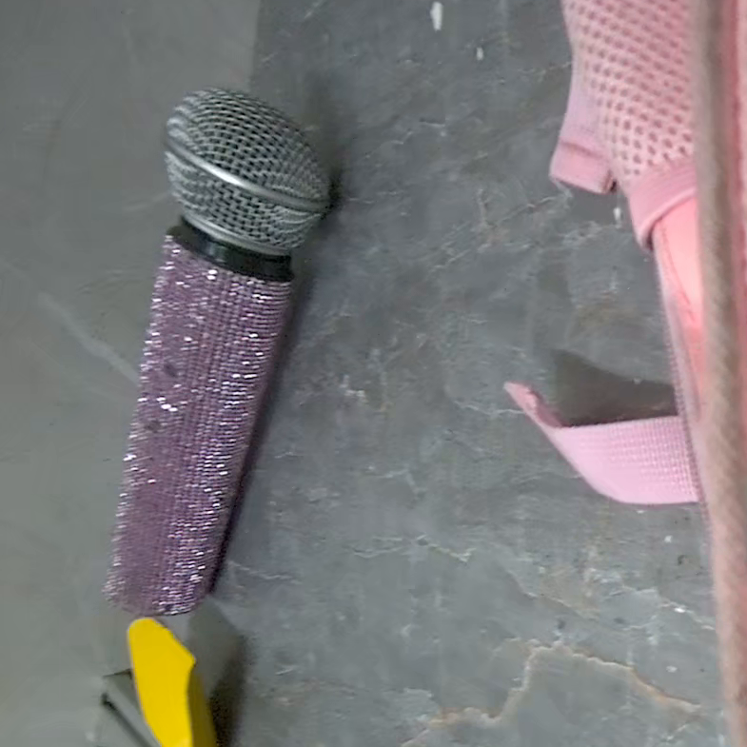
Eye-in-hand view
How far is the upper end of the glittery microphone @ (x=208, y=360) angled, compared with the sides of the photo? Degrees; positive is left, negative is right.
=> -12
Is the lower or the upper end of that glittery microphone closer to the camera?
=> Upper
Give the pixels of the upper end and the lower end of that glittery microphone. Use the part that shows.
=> (x=262, y=102) and (x=156, y=615)
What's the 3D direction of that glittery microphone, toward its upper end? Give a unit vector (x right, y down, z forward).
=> x=0.28, y=-0.85, z=-0.45
